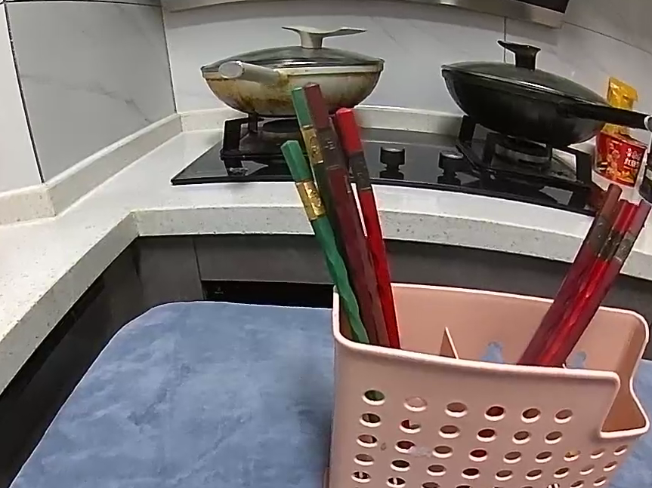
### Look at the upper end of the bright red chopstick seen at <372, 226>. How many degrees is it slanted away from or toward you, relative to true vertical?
4 degrees away

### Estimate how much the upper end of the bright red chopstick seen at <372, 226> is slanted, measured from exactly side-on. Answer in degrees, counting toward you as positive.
19

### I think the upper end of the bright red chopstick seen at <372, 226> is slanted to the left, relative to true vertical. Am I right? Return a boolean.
true

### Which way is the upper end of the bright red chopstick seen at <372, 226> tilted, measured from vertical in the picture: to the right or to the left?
left

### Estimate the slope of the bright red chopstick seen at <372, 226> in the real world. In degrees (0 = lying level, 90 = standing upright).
75 degrees

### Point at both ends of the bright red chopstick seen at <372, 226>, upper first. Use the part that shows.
<342, 108> and <395, 347>

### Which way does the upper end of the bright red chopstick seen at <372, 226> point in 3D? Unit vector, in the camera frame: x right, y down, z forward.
[-0.23, -0.92, -0.32]

